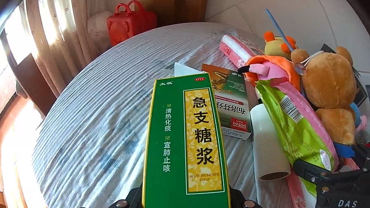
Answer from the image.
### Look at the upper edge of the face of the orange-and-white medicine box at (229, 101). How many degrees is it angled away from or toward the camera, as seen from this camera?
45 degrees away from the camera.

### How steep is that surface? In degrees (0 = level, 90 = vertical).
1 degree.

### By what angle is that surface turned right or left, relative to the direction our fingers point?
4 degrees right.

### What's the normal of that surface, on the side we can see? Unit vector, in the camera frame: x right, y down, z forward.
[0.06, -0.67, -0.74]

